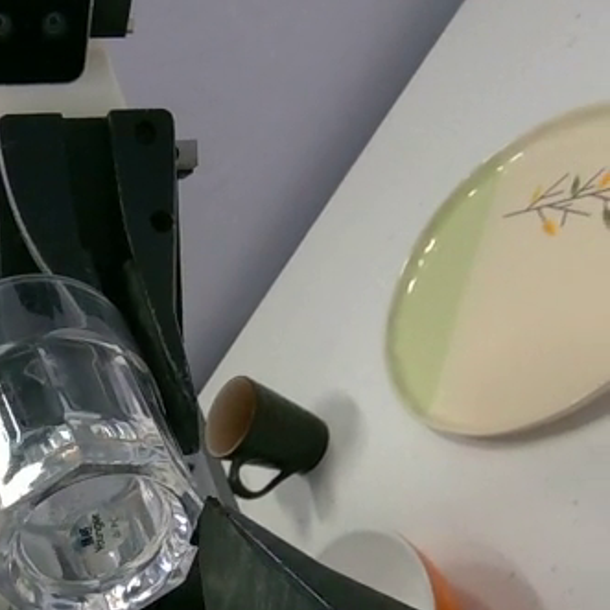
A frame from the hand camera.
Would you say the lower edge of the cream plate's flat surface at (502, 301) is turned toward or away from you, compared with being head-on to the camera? toward me
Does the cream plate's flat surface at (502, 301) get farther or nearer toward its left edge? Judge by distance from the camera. farther
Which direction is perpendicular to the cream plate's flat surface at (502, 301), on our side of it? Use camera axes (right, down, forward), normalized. [-0.78, -0.38, -0.50]
